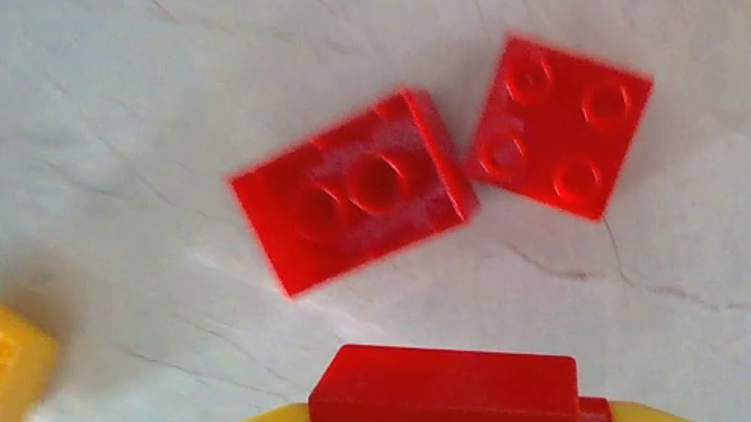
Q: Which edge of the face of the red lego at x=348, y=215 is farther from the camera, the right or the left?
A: the left edge
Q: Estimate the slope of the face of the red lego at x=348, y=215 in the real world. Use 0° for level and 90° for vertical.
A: 2 degrees
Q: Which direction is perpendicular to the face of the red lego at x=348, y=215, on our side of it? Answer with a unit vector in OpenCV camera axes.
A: [-0.30, 0.15, -0.94]
